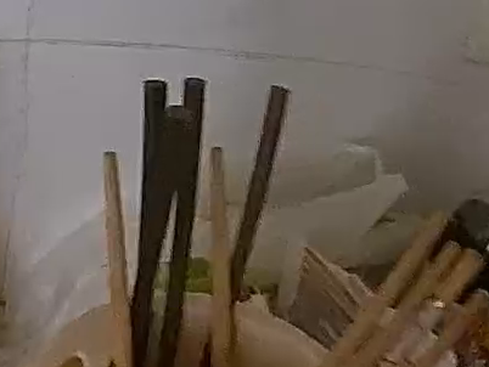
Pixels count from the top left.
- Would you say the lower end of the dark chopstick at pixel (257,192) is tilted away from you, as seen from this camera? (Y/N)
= Y
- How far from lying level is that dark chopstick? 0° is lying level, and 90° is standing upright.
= 73°
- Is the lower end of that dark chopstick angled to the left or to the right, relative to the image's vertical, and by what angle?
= to the left by 14°
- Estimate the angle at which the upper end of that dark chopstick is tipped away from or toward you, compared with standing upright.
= away from me by 16°
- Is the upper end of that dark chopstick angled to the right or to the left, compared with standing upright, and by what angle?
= to the left by 7°
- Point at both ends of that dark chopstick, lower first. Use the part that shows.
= (229,297) and (280,86)
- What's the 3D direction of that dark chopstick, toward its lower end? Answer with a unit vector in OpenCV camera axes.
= x=-0.24, y=0.92, z=0.30
